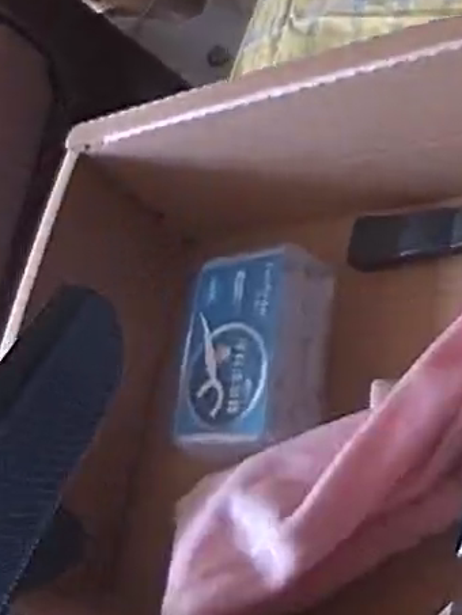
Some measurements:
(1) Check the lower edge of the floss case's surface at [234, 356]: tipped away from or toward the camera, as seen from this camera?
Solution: toward the camera
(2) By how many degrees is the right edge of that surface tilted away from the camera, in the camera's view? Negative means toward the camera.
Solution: -46
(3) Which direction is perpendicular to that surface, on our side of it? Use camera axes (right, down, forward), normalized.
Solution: [-0.69, -0.34, -0.64]
